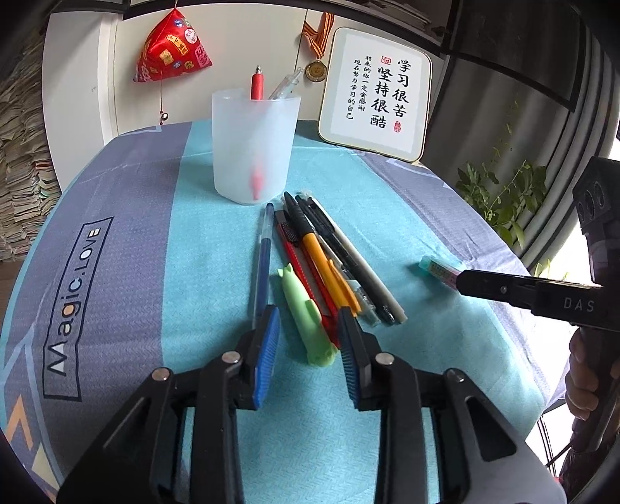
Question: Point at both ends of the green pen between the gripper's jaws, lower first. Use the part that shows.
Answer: <327, 366> and <284, 265>

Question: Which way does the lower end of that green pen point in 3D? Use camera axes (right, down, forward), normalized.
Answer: x=0.37, y=0.72, z=-0.59

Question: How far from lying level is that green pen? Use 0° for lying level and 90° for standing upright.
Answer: 1°

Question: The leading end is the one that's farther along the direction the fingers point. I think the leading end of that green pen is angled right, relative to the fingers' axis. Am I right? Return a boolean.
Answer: false

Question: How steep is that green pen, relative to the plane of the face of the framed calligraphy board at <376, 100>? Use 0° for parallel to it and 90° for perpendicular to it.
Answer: 55°

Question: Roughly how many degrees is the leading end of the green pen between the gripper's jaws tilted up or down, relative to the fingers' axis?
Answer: 35° up

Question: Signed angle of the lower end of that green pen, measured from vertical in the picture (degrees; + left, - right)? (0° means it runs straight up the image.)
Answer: -23

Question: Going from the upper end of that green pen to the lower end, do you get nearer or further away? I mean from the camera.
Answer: nearer

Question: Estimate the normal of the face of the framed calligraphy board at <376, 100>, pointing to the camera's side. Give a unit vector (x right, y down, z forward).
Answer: x=0.07, y=0.34, z=-0.94

